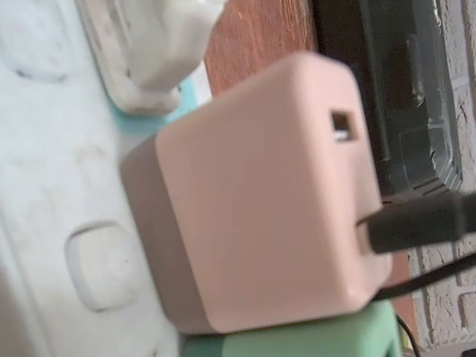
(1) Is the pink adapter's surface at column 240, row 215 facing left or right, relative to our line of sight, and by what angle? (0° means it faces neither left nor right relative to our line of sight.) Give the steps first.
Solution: Normal (right, down, forward): x=-0.46, y=0.03, z=-0.89
Result: left by 27°
